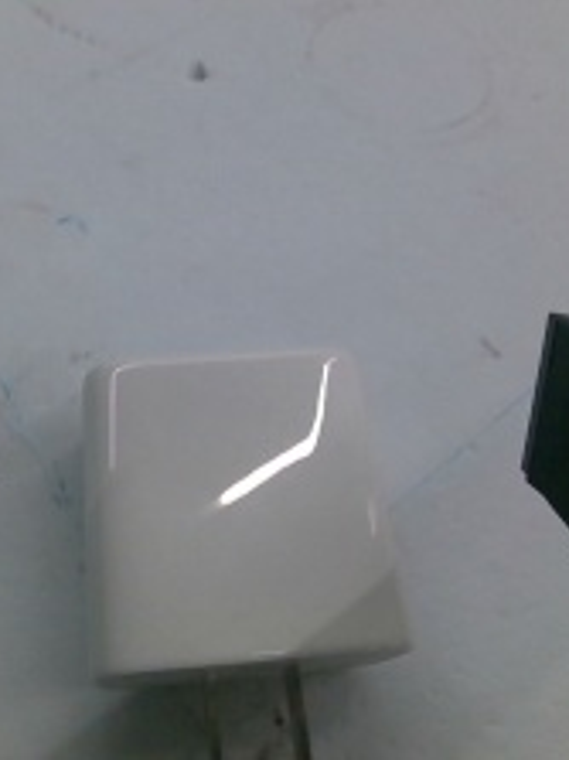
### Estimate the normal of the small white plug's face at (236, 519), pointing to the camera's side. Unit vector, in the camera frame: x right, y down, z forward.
[0.13, -0.41, -0.90]

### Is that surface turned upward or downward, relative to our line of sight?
Upward.

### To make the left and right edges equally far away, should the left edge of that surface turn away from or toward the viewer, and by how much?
Turn it away from the viewer by 4 deg.

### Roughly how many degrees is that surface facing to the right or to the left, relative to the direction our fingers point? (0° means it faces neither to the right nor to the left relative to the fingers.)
To the right by 2 deg.

